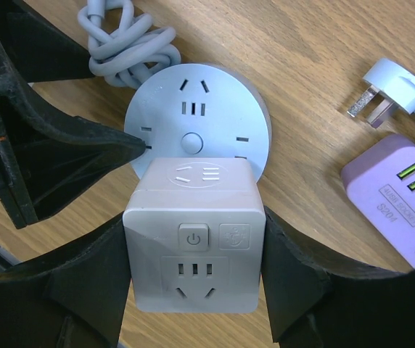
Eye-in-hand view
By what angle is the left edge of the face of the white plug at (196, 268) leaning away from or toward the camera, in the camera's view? away by 3°
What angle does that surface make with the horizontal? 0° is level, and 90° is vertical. 12°
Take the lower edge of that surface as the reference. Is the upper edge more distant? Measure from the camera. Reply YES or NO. NO
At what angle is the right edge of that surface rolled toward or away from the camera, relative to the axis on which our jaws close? toward by 1°
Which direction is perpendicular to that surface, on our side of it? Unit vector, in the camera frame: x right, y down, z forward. [-0.01, 0.35, -0.94]
